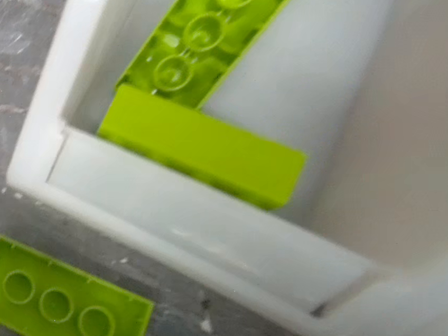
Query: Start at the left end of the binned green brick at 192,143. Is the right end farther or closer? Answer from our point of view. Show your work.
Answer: Ends: right 300,185; left 106,110
Axis, left to right (right, down, forward): (0.86, 0.44, 0.28)
Result: Farther
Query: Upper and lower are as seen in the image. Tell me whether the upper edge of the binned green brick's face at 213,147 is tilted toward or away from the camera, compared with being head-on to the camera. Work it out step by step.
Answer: Normal (right, down, forward): (0.42, -0.29, -0.86)
Result: Away from the camera
